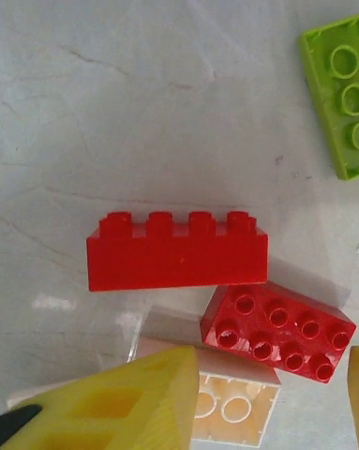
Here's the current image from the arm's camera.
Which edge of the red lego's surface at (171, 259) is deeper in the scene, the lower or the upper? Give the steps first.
Normal (right, down, forward): x=0.03, y=0.15, z=-0.99
Result: The lower edge.
